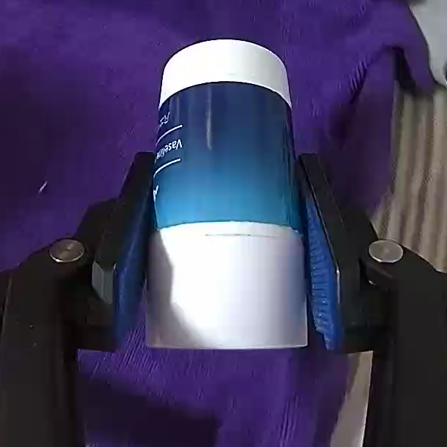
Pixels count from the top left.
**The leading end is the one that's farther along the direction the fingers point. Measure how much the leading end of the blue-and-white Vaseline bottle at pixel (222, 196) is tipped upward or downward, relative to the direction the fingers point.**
upward by 39°

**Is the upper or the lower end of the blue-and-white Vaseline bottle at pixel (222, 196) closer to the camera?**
the lower end

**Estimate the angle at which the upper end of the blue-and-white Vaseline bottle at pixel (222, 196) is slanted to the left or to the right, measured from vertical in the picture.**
0°

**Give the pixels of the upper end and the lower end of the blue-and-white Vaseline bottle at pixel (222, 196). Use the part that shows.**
(222, 39) and (223, 350)

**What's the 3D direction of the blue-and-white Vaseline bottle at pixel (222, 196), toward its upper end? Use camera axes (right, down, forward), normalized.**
[0.00, -0.97, 0.24]

